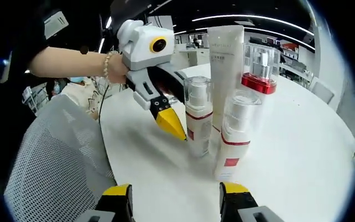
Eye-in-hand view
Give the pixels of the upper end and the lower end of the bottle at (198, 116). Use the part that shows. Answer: (197, 76) and (197, 156)
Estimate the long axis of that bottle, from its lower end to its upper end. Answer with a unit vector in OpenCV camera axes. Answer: (-0.10, -0.89, -0.45)
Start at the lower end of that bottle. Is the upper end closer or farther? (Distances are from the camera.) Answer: closer
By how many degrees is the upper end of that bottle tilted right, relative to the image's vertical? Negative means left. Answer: 0
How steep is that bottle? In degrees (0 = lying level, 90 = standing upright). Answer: 86 degrees
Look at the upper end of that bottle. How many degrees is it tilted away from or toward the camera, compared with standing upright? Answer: 4 degrees away
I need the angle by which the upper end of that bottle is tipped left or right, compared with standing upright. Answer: 1 degree right
